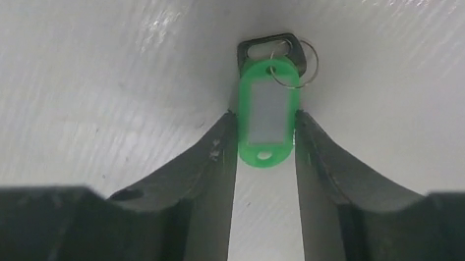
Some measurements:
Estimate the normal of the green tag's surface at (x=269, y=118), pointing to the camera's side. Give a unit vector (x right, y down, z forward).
x=0.04, y=0.51, z=-0.86
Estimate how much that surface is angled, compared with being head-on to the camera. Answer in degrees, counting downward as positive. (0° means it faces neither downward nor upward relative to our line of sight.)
29
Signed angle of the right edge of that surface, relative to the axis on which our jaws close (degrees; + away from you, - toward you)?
7
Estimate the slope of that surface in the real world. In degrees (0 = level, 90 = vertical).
7°.
